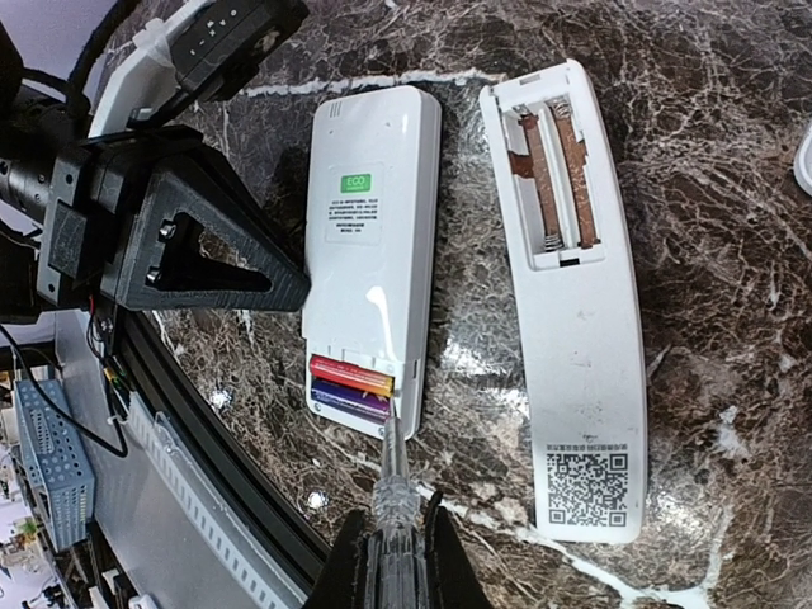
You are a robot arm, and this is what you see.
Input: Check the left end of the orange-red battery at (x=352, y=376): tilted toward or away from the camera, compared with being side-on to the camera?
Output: away
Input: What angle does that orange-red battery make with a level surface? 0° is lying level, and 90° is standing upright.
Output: 1 degree
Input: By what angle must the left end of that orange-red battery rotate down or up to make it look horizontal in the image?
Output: turn it down by 16 degrees
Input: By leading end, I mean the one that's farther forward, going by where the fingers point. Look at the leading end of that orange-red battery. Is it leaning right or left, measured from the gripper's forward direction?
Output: left
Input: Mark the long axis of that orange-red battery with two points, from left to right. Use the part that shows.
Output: (x=309, y=363) and (x=394, y=388)
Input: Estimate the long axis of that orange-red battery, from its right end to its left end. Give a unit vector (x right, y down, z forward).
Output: [-0.84, -0.13, 0.53]
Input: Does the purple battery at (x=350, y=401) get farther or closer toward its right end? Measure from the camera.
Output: closer
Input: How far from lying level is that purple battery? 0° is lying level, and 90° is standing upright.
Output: 1 degree
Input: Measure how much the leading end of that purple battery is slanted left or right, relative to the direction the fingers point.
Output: left by 57 degrees
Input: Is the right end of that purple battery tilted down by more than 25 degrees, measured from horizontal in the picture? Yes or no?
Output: no
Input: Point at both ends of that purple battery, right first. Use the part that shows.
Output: (x=389, y=412) and (x=310, y=388)
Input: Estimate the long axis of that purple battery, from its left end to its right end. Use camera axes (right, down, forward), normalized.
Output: [0.85, 0.11, -0.52]
